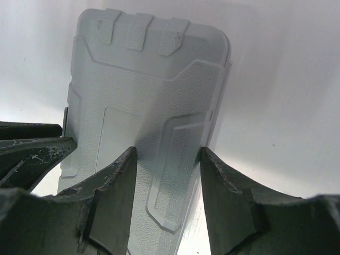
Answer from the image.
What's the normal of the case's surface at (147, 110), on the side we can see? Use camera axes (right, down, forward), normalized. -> x=-0.35, y=0.14, z=-0.92
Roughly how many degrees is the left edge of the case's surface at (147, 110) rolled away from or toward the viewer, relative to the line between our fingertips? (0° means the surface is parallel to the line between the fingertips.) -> Away by 21°.
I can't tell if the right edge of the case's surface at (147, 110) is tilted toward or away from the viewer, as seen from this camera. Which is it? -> Toward.
